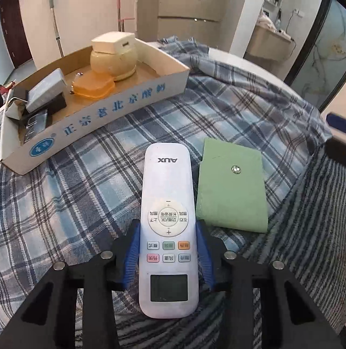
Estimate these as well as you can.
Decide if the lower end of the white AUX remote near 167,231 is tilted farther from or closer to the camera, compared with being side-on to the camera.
closer
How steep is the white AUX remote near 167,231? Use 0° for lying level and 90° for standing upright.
5 degrees
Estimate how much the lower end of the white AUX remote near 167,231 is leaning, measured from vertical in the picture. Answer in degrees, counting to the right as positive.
2
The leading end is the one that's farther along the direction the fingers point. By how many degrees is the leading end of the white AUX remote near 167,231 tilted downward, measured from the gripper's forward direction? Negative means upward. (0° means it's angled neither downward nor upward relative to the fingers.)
-45
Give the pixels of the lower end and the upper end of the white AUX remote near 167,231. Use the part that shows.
170,318 and 165,143
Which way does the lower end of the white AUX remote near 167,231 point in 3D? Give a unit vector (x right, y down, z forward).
x=0.04, y=0.85, z=-0.52
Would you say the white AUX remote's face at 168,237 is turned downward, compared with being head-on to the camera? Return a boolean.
false
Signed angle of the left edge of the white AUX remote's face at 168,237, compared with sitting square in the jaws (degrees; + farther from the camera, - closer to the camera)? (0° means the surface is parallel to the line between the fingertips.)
-1
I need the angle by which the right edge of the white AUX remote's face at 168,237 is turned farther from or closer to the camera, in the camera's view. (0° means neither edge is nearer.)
2 degrees farther
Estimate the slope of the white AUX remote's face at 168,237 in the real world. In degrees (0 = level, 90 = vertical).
6 degrees
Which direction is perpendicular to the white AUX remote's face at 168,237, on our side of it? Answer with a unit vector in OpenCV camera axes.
x=0.06, y=-0.52, z=-0.85
